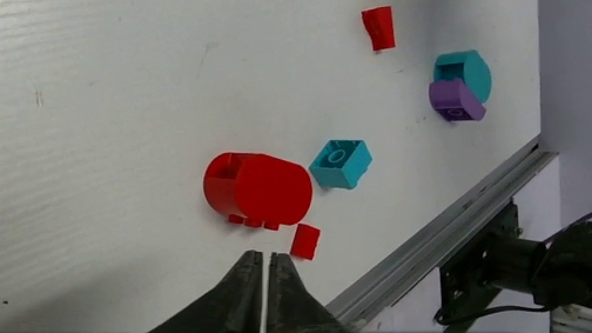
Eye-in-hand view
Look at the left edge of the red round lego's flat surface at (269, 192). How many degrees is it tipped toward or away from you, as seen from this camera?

Toward me by 42 degrees

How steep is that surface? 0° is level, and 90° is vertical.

1 degree

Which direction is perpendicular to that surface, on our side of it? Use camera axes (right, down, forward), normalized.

[0.71, 0.06, -0.70]

